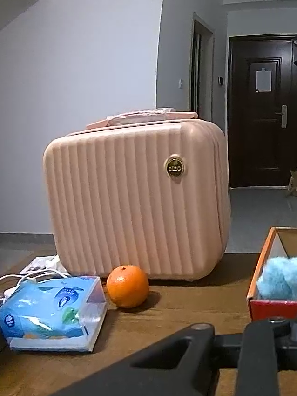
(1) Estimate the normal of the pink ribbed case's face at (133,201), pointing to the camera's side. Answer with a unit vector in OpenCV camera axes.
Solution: (-0.40, 0.23, -0.89)
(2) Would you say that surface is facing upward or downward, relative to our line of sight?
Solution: downward
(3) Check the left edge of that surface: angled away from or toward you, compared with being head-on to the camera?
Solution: away from me
